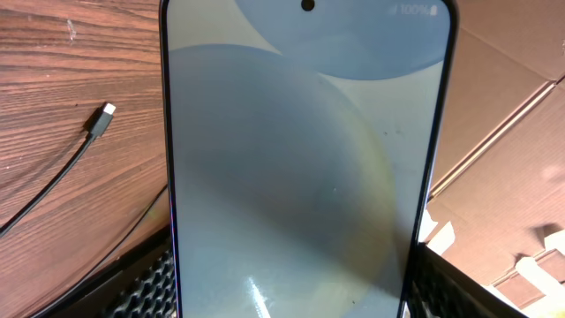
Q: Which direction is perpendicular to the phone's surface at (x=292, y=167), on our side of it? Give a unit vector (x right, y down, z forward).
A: (-0.06, 0.22, -0.97)
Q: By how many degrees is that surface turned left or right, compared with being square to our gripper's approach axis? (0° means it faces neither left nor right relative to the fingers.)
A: left by 3 degrees
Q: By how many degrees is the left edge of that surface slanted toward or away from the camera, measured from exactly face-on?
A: away by 1 degree
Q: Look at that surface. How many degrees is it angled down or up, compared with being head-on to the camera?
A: down by 15 degrees
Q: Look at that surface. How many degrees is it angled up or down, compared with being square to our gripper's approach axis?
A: up by 13 degrees
